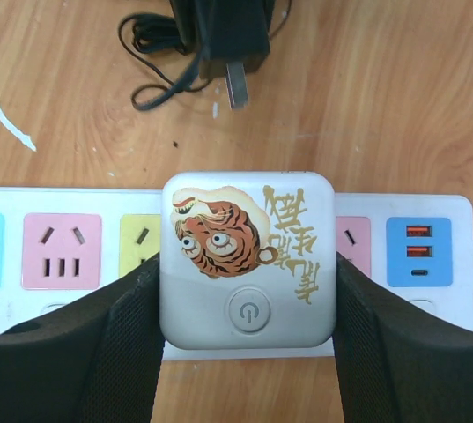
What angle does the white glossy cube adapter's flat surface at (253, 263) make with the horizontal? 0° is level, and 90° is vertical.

2°.

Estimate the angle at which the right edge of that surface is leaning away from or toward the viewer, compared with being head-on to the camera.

Away by 3°.

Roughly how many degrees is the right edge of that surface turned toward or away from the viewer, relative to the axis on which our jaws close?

Away by 5°.

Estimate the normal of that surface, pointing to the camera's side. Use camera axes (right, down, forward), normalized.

x=0.02, y=-0.10, z=-0.99

